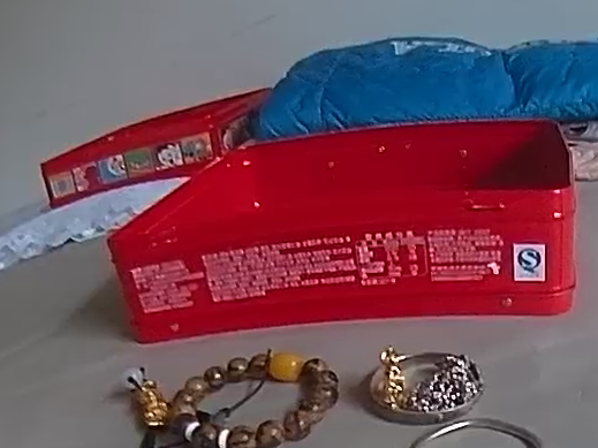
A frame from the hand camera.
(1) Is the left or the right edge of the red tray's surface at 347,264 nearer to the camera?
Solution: The right edge
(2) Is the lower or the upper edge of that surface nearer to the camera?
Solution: The upper edge
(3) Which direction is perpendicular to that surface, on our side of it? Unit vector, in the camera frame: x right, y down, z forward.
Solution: (-0.27, 0.28, -0.92)
